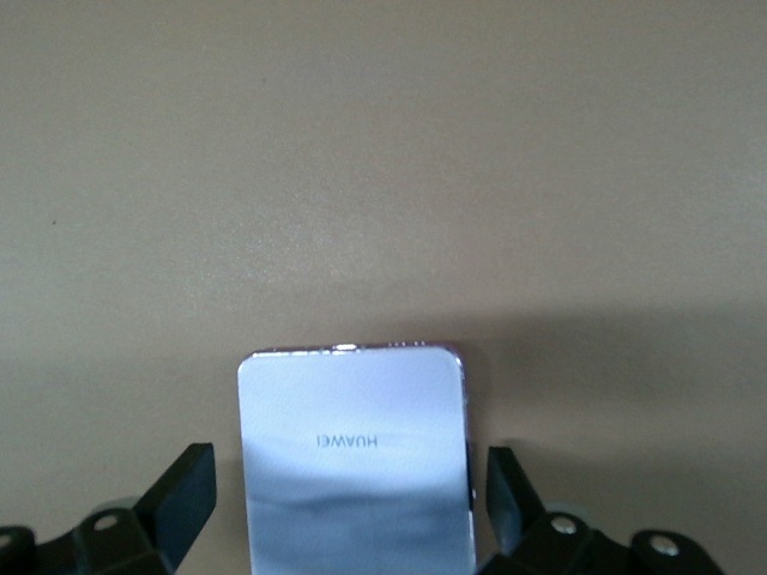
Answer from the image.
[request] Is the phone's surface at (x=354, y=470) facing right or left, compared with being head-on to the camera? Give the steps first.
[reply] Normal (right, down, forward): x=-0.14, y=-0.01, z=-0.99
Result: Left.
